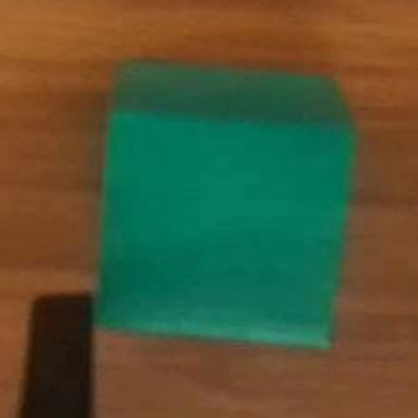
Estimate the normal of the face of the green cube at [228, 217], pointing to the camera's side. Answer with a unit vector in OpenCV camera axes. (-0.05, 0.19, -0.98)
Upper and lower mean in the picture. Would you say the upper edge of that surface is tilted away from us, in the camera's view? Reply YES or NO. NO
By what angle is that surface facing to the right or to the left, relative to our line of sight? 2 degrees left
